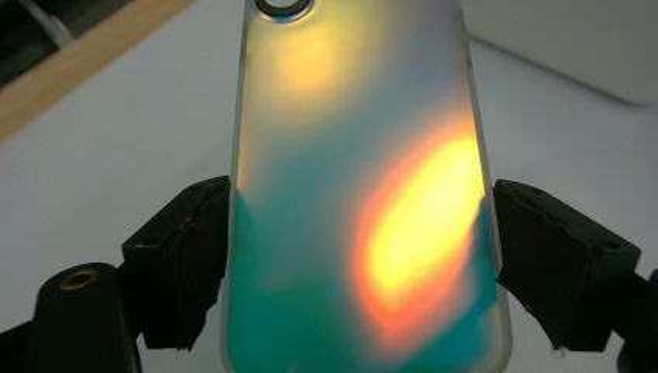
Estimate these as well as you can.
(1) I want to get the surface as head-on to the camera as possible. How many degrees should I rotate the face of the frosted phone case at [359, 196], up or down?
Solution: Turn it down by 11°
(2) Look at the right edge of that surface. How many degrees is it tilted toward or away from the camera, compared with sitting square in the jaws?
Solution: Toward by 2°
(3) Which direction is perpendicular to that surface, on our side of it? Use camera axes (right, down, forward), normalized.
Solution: (-0.03, -0.23, -0.97)
